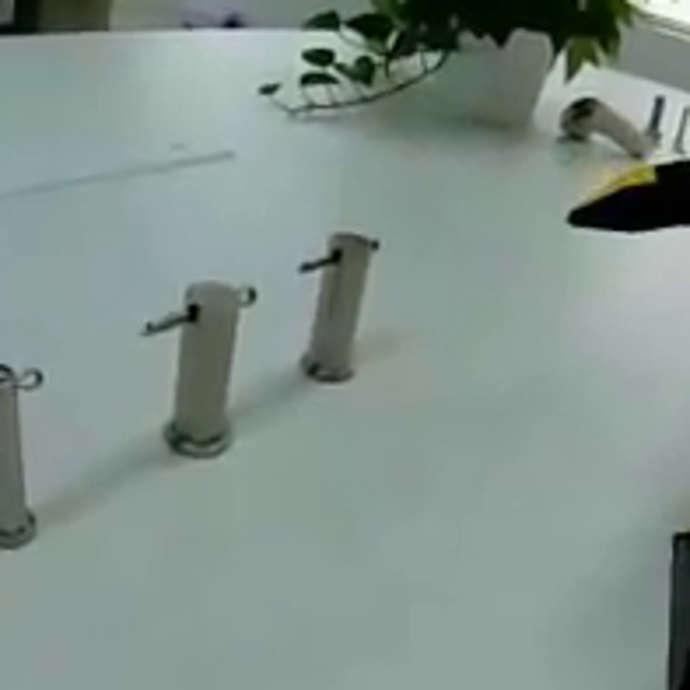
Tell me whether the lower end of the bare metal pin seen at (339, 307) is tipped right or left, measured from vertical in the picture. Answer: left
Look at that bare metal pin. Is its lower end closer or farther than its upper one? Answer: farther
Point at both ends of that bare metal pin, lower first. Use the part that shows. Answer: (326, 381) and (351, 233)
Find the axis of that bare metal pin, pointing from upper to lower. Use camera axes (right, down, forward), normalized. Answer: x=-0.16, y=0.88, z=0.45
